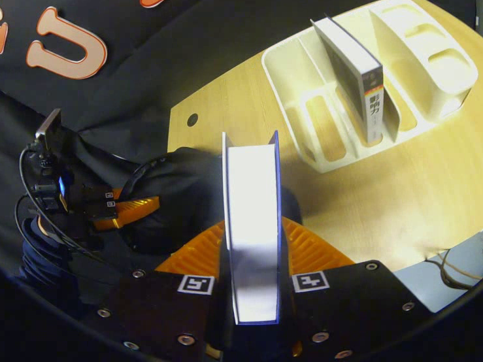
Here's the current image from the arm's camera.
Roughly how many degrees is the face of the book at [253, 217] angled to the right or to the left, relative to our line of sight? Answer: 0°
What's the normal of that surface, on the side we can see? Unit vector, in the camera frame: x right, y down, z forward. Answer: x=-0.05, y=-0.06, z=-1.00
